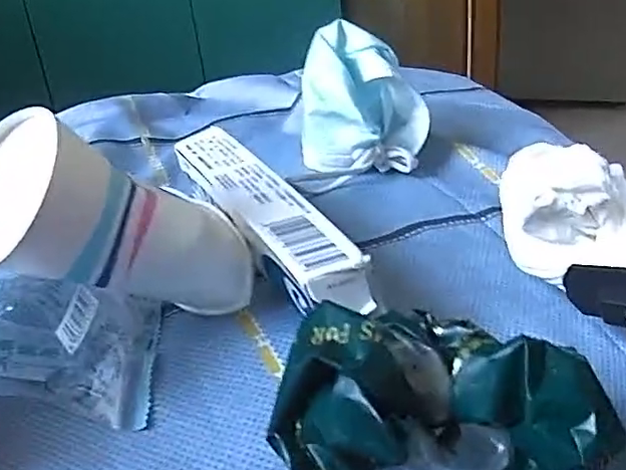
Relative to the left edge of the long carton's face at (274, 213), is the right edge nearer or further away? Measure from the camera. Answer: nearer
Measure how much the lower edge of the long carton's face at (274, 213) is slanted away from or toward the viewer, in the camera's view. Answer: toward by 61 deg
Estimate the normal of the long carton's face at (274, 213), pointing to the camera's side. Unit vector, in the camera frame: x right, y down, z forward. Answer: x=-0.08, y=-0.85, z=-0.51
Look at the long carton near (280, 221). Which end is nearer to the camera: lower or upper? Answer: lower
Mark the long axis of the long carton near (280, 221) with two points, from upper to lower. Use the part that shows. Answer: (188, 132) and (368, 315)
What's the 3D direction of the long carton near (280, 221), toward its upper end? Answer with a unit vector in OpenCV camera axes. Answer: x=-0.45, y=-0.45, z=0.78
